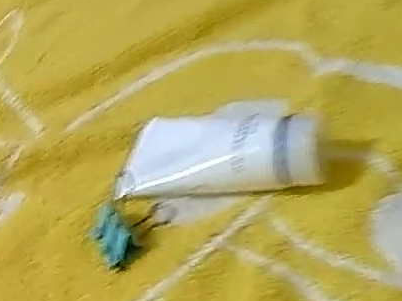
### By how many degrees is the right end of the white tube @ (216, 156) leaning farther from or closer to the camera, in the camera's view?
Closer by 38 degrees.

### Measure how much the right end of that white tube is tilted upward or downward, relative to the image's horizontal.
Up by 4 degrees.

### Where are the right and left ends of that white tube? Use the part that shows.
(321, 149) and (113, 163)

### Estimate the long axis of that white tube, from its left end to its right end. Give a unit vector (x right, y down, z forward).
x=0.78, y=-0.05, z=-0.62

